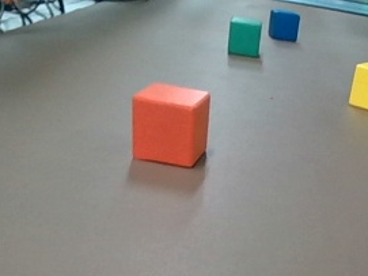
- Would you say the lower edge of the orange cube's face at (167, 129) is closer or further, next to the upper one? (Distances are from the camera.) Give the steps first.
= Normal (right, down, forward): x=-0.30, y=0.33, z=-0.90
Result: Further.
